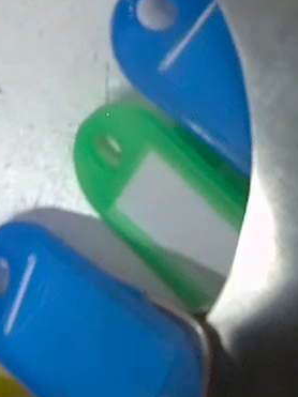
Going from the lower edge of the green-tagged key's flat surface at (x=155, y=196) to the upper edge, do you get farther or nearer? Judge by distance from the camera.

Nearer

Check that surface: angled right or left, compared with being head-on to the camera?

Left

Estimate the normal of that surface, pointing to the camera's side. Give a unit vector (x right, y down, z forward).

x=-0.34, y=0.33, z=-0.88

